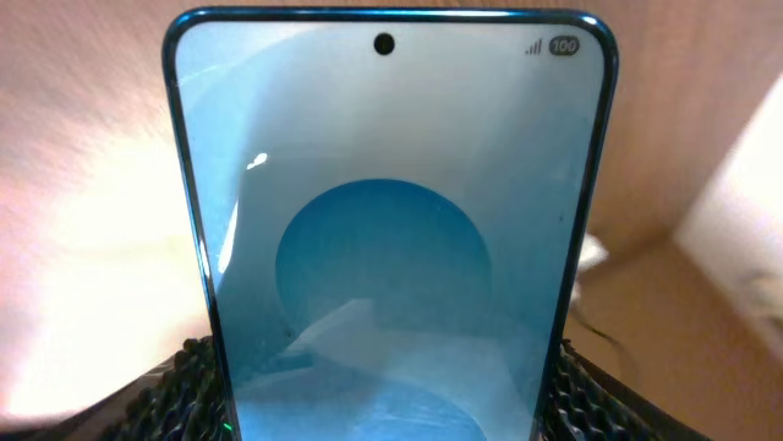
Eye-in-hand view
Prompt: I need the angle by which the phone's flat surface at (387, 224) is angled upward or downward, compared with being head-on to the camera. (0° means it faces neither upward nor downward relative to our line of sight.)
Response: 21° down

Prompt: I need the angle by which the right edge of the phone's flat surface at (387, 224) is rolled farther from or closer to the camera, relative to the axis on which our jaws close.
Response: 1° closer

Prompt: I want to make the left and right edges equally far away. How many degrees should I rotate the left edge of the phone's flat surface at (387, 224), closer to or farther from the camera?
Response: Turn it 2° closer to the camera

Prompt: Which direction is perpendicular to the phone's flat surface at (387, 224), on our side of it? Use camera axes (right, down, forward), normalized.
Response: (-0.02, 0.36, -0.93)

